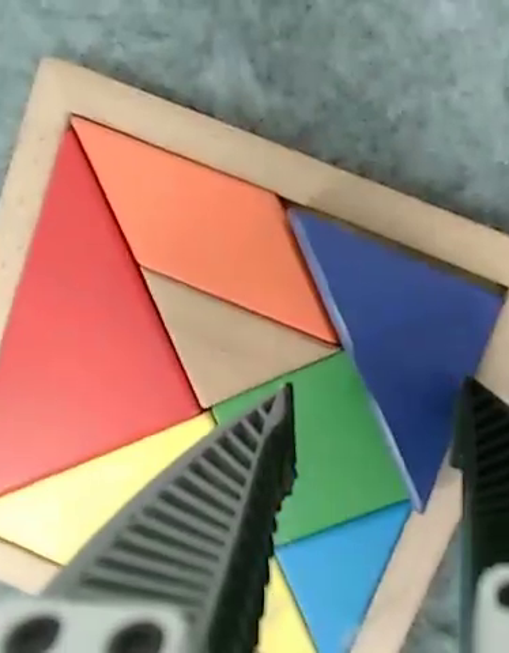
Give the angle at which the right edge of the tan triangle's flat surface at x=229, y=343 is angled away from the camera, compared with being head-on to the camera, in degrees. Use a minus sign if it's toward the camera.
-19
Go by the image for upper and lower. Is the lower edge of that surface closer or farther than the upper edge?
farther
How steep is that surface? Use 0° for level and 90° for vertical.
1 degree
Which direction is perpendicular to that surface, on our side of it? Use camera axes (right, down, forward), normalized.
[-0.28, 0.11, -0.95]
